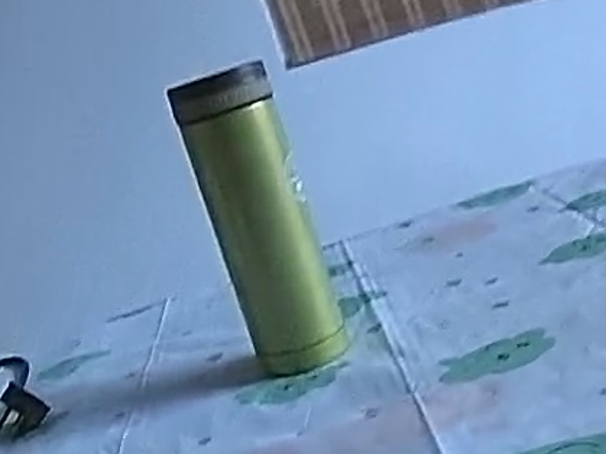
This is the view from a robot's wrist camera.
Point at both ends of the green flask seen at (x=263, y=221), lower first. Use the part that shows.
(x=310, y=369) and (x=214, y=73)

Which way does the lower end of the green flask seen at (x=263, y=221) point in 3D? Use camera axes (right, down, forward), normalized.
x=0.29, y=0.94, z=0.19

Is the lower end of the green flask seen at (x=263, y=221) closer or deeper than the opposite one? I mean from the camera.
Deeper

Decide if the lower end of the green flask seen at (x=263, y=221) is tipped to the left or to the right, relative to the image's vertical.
Right

